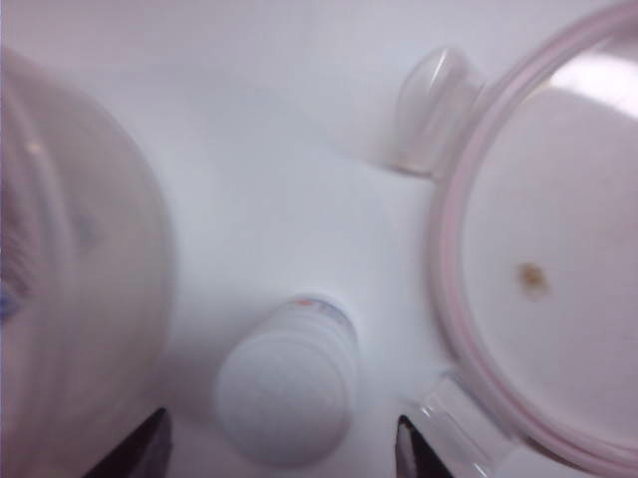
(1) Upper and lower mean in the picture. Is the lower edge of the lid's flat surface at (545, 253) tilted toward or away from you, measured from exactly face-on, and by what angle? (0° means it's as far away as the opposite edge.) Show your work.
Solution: Normal (right, down, forward): x=-0.11, y=0.07, z=-0.99
Result: 6° away from me
